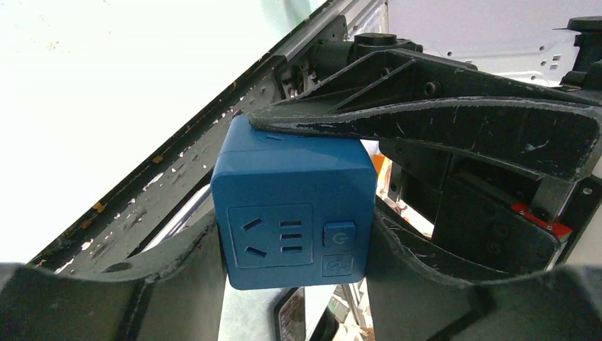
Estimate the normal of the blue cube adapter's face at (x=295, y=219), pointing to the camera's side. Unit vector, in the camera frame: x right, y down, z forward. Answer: x=0.07, y=0.43, z=-0.90
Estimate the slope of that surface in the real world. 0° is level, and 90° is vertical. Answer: 52°
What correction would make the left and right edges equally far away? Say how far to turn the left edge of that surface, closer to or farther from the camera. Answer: Turn it 4° farther from the camera
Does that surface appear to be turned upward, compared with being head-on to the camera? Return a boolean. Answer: False
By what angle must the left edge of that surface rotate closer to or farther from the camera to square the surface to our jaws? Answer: Turn it 4° farther from the camera
